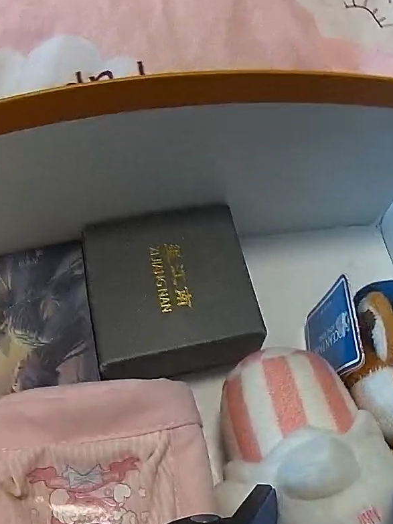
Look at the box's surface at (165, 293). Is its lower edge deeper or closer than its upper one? closer
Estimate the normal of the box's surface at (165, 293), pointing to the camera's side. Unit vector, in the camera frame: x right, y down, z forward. x=0.07, y=-0.56, z=-0.82
